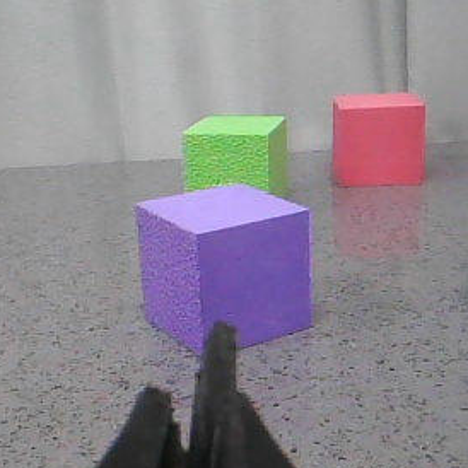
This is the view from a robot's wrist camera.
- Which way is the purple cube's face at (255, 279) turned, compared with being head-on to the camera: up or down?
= Down.
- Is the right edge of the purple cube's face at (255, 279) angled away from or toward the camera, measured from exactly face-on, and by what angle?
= 35 degrees away from the camera.
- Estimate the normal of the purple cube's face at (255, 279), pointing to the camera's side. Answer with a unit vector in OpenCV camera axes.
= (0.53, 0.25, -0.81)
